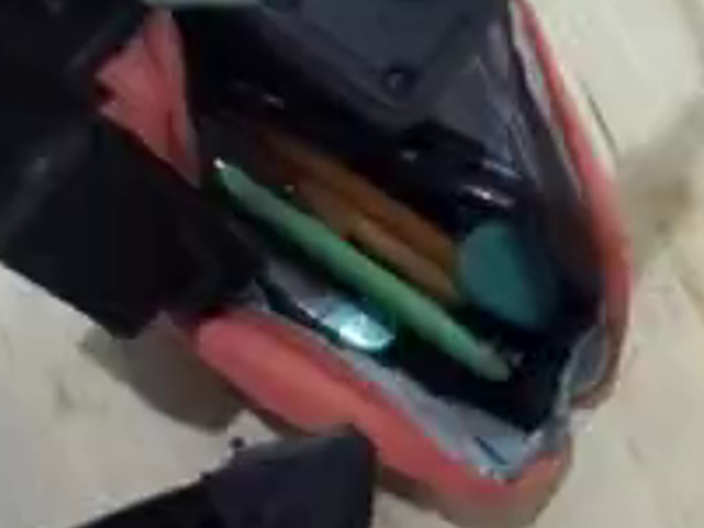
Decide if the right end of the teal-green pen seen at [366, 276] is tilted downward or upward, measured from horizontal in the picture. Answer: Down
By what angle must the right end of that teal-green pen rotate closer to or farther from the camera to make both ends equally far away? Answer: Turn it 5 deg farther from the camera
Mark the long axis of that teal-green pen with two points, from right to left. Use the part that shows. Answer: [509, 377] and [213, 168]
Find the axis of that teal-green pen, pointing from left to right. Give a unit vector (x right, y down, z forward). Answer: (0.81, 0.58, -0.10)
